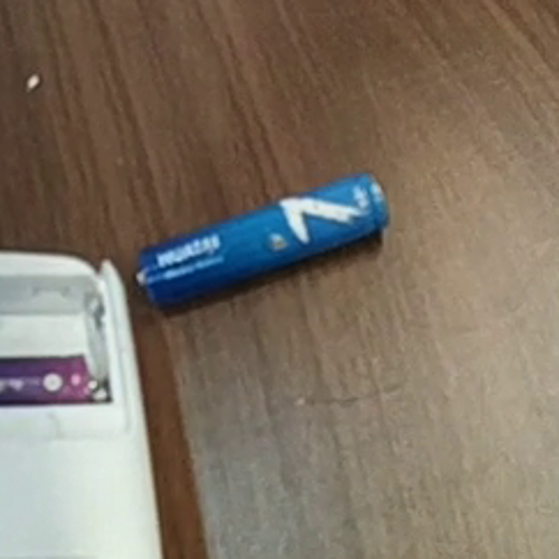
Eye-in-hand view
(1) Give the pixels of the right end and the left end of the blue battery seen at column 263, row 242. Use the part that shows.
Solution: column 384, row 197 and column 141, row 285
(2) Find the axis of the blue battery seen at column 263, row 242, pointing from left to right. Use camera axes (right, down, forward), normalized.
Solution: [0.94, -0.33, 0.05]
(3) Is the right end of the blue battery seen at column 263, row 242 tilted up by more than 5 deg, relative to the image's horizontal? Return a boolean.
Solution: true
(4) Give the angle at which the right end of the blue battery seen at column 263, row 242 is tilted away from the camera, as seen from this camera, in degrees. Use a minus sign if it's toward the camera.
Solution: 3
